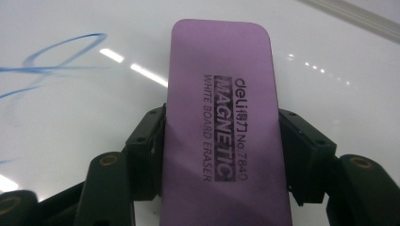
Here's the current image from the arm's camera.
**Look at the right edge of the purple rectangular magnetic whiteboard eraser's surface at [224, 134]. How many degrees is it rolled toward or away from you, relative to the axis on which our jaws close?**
3 degrees away

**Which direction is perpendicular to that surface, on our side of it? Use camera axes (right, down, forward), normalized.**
x=0.06, y=-0.23, z=-0.97

